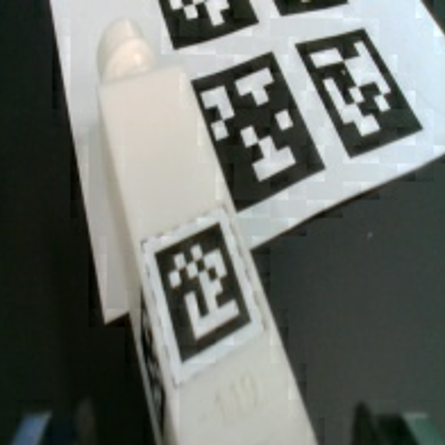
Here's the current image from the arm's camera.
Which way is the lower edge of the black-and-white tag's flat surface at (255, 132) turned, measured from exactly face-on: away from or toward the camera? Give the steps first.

Normal (right, down, forward): [0.16, -0.63, -0.76]
Result: Toward the camera.

